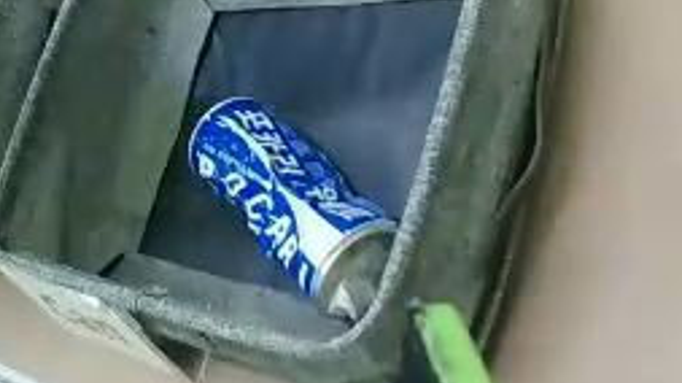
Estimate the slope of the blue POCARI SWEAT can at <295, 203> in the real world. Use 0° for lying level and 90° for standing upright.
4 deg

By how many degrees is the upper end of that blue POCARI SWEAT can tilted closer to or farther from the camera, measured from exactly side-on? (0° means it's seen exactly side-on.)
37 deg farther

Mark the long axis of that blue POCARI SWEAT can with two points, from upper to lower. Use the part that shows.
<209, 109> and <380, 297>

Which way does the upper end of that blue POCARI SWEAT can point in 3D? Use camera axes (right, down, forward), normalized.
[-0.57, -0.58, 0.58]

